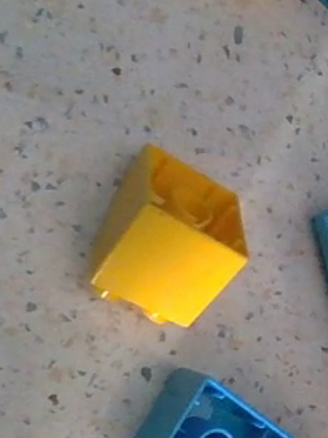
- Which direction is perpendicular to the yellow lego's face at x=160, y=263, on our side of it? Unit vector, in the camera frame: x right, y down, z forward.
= [-0.02, 0.51, -0.86]
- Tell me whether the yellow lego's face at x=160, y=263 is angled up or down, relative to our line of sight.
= Down
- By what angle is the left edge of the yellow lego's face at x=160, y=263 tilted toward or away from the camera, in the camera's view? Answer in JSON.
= {"direction": "away", "degrees": 1}
